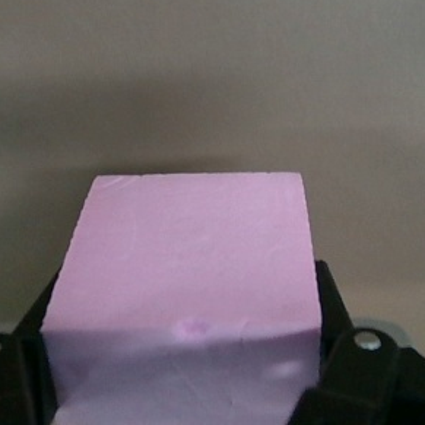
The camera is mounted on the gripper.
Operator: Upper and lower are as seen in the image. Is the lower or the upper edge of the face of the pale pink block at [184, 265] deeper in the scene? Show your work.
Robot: Normal (right, down, forward): (-0.03, -0.82, -0.58)
Result: Upper.
